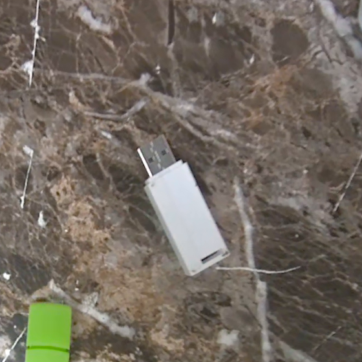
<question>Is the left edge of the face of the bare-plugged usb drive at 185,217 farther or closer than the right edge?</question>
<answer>closer</answer>
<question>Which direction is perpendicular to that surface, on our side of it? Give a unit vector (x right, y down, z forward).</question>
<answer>[0.27, -0.17, -0.95]</answer>
